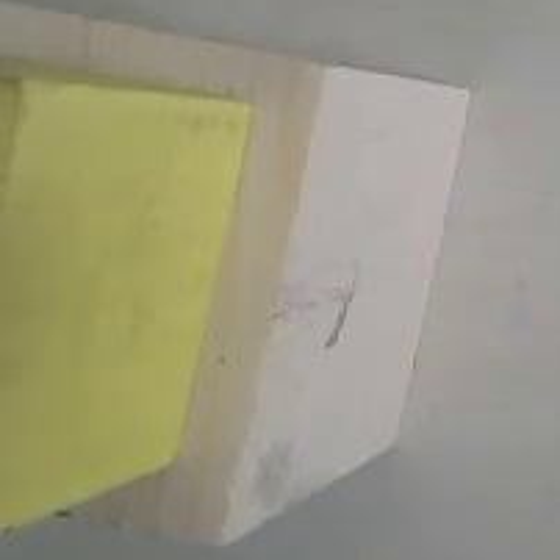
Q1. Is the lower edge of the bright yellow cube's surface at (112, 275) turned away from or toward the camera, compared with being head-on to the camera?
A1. away

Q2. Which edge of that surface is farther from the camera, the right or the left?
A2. the right edge

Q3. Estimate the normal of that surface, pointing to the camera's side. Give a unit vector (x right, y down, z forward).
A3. [0.90, 0.21, -0.38]

